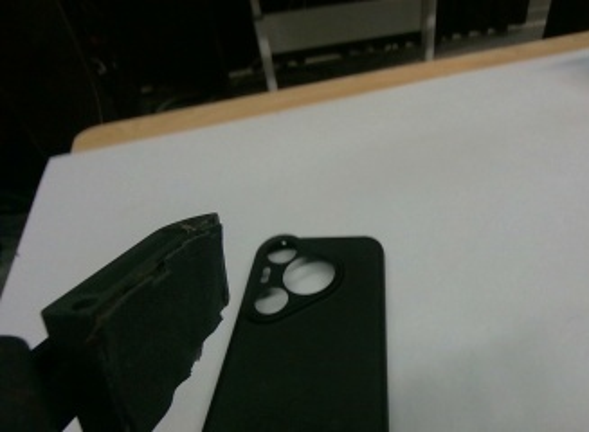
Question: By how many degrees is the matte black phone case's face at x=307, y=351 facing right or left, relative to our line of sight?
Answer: 11° left

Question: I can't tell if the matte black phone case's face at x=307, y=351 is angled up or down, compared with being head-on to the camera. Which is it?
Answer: Up

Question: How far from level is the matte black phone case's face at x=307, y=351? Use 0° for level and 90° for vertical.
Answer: 1°

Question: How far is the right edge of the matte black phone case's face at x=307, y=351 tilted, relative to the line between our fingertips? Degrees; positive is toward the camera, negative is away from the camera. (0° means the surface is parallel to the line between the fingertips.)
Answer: 2

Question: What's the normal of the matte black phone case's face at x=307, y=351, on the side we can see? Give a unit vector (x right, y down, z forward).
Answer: x=-0.17, y=-0.73, z=-0.66

